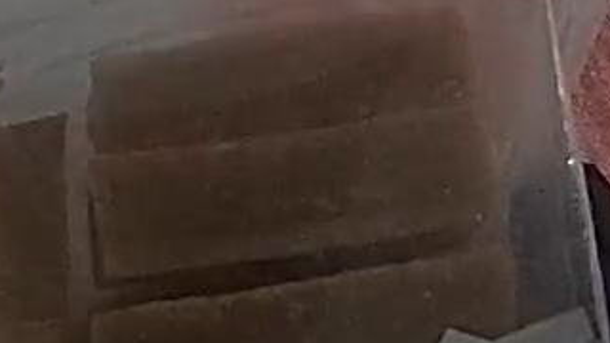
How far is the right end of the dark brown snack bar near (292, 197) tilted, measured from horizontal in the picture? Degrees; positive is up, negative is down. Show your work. Ends: right (491, 164); left (92, 223)
Result: 8
